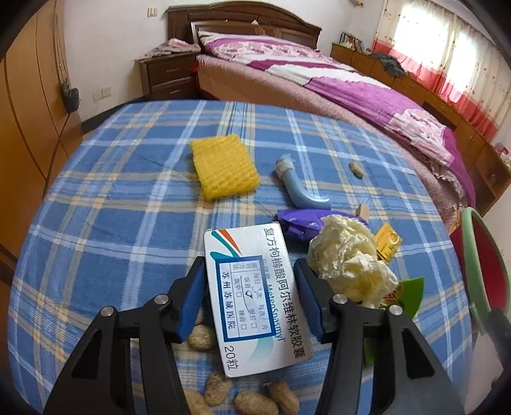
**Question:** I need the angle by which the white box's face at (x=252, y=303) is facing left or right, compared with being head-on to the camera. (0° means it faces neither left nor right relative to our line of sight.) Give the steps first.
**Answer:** Normal (right, down, forward): [0.11, -0.58, -0.80]
Result: 6 deg right

